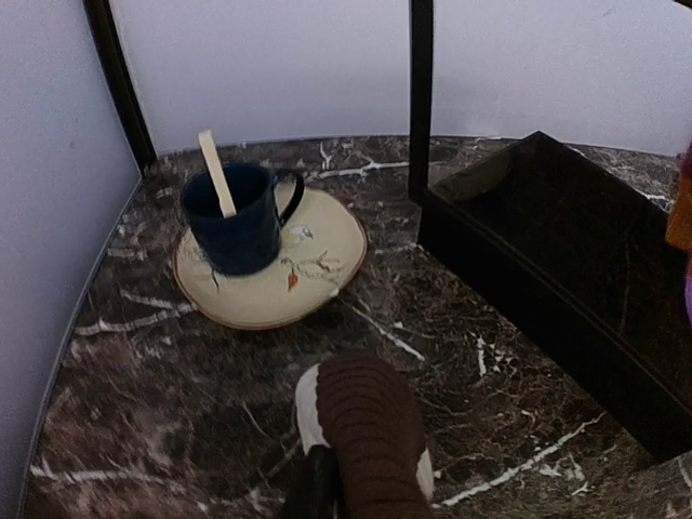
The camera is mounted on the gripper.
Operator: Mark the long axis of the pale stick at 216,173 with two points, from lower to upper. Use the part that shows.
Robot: 231,216 and 203,131
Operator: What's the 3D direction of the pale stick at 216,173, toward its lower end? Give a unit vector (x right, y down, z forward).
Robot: [0.34, 0.94, 0.09]
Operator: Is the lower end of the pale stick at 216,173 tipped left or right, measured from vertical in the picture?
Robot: Right
